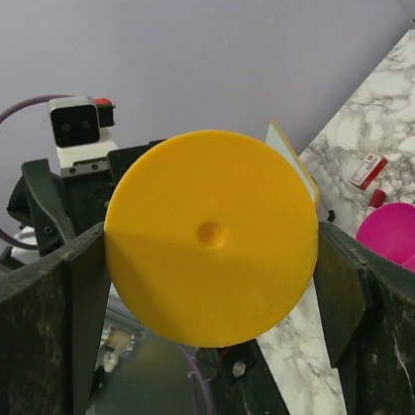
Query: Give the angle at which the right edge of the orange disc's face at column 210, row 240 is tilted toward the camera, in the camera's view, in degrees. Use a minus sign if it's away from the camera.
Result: 1
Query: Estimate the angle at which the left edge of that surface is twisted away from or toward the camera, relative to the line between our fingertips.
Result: 2° toward.
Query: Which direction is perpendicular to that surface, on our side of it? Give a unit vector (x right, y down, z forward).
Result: [-0.02, 0.00, -1.00]
